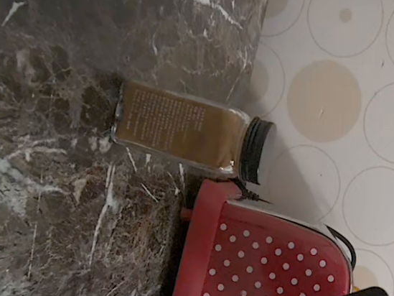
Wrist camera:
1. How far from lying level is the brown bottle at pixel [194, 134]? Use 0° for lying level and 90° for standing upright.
86 degrees
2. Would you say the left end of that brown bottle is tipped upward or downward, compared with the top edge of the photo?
up
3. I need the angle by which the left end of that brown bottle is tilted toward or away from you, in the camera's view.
away by 19 degrees
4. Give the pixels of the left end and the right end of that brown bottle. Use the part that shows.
[118, 107] and [265, 158]
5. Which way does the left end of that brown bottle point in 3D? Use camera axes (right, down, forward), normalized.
[-0.91, -0.28, 0.31]
